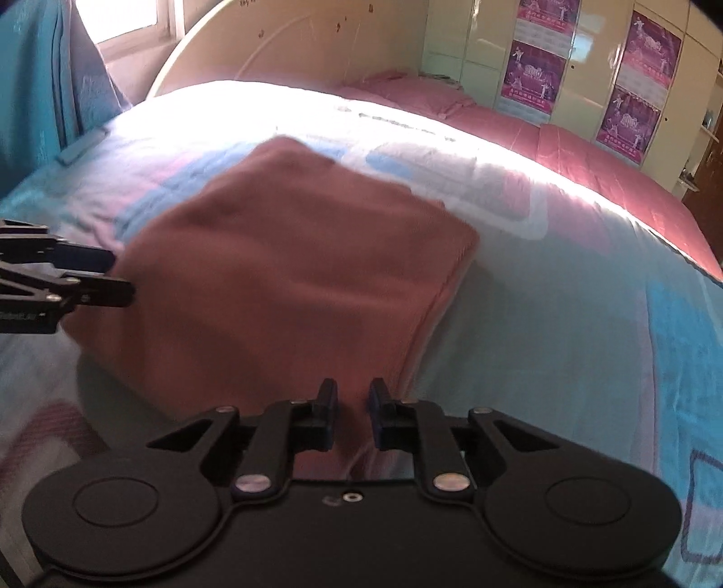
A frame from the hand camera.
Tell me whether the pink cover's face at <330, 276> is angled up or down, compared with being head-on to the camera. up
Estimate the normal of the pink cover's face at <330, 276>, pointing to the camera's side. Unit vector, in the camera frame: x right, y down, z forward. x=0.13, y=-0.60, z=-0.79
